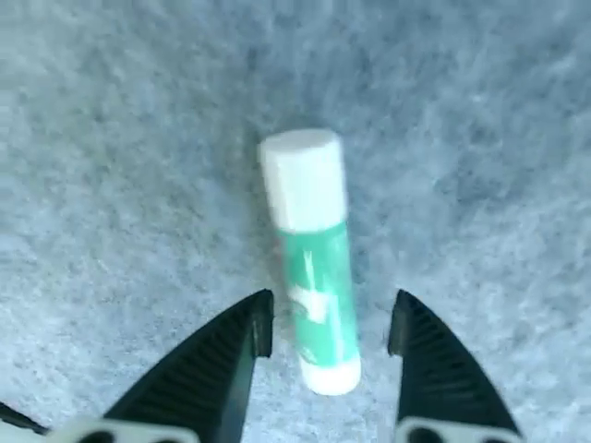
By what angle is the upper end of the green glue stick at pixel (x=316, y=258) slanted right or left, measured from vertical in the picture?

Left by 8°.

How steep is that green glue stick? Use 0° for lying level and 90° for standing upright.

0°.

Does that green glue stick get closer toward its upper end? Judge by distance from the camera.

Yes.

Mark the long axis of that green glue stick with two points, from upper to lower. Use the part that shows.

(x=297, y=130) and (x=336, y=395)

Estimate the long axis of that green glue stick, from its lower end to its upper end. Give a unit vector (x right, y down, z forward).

(-0.15, -0.89, -0.43)

